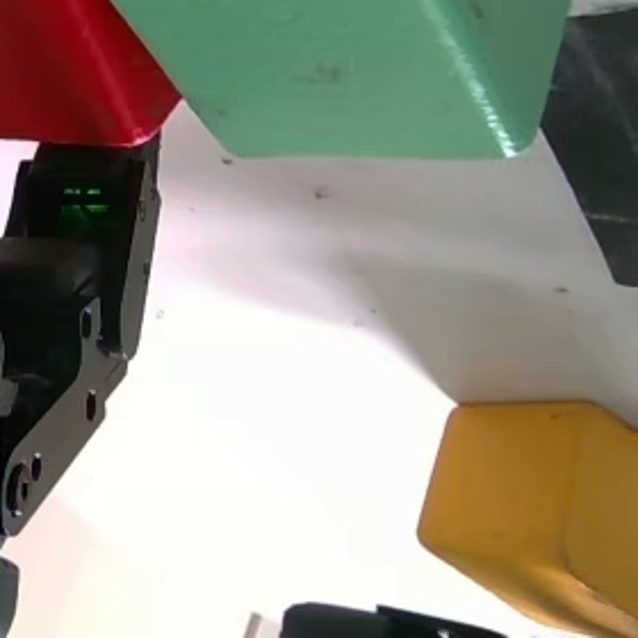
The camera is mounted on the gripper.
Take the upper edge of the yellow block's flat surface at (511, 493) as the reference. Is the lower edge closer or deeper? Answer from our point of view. Closer.
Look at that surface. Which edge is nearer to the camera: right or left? Right.
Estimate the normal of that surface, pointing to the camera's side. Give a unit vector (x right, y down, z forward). (-0.76, -0.42, -0.50)
